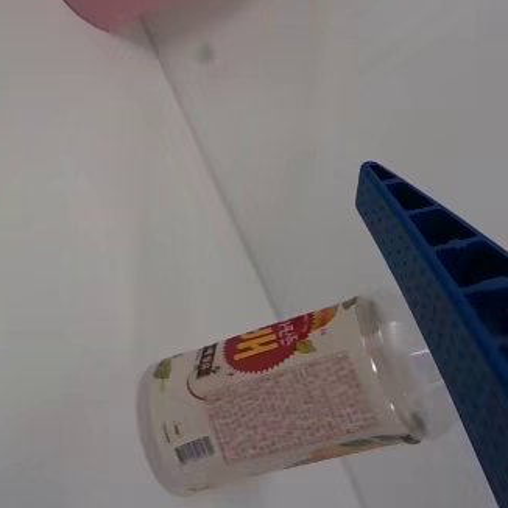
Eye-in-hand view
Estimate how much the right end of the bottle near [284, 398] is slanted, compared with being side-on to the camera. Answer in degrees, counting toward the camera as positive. 23
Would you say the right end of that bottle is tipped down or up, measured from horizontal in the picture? Up
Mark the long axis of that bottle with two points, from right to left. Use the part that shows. [430, 353] and [142, 441]
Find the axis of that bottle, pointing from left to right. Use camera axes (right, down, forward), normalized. x=0.87, y=-0.36, z=-0.34
